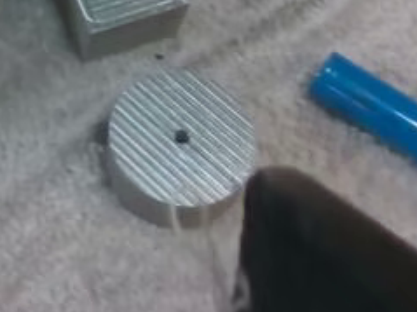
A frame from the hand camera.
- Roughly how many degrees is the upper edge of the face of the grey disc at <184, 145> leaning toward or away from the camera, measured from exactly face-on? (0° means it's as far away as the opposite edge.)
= 18 degrees away from the camera
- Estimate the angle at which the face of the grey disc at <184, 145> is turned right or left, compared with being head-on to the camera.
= 8 degrees right
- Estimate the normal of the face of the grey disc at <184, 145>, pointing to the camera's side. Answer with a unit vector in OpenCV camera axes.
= (0.14, -0.30, -0.94)
